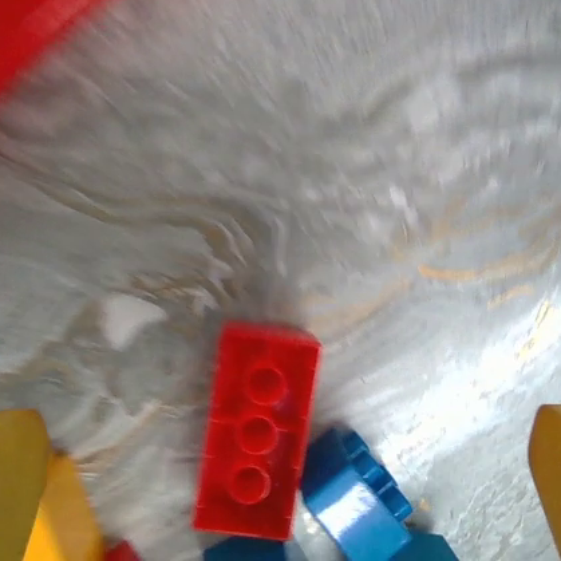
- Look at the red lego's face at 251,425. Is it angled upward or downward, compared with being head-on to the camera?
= downward
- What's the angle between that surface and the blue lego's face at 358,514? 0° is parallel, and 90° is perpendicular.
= 3 degrees
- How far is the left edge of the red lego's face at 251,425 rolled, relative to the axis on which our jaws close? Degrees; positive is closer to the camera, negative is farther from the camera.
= 8
